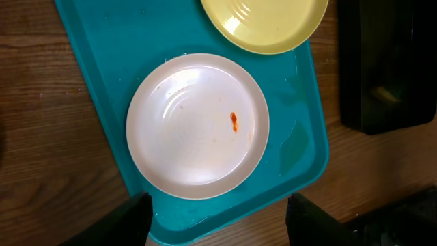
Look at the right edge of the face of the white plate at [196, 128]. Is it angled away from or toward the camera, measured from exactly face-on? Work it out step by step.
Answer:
Normal (right, down, forward): (0.34, 0.12, -0.93)
Result: Away.
